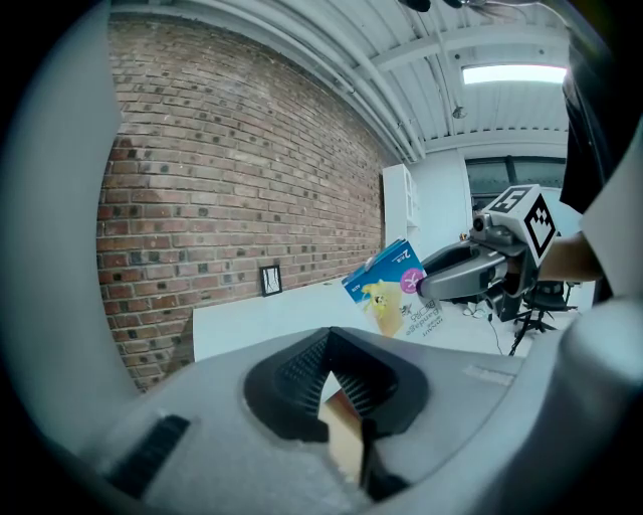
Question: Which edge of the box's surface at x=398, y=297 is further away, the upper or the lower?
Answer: lower

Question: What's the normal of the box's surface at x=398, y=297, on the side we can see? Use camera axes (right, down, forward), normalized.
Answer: (-0.03, 0.08, -1.00)

